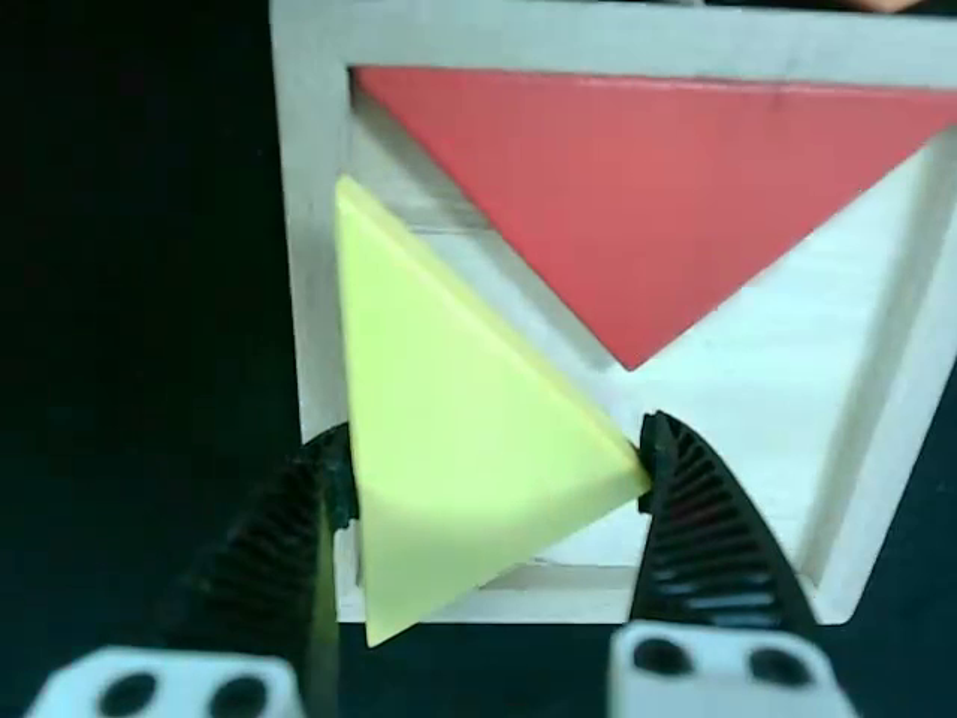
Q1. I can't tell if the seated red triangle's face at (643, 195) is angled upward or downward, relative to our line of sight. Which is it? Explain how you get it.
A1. Normal (right, down, forward): [0.08, 0.44, -0.90]
Result: Downward.

